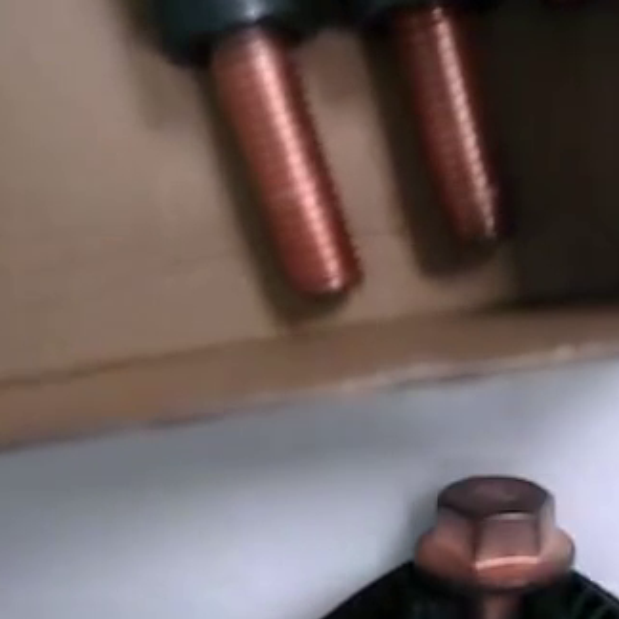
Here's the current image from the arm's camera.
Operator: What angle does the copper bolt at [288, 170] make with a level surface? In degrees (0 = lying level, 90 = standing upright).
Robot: 4 deg.
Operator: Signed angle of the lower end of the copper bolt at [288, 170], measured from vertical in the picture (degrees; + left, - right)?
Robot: -21
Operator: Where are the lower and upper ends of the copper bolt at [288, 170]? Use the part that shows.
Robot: [336, 294] and [234, 31]
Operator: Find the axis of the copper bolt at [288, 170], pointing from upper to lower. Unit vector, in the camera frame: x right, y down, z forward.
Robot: [0.35, 0.94, 0.06]
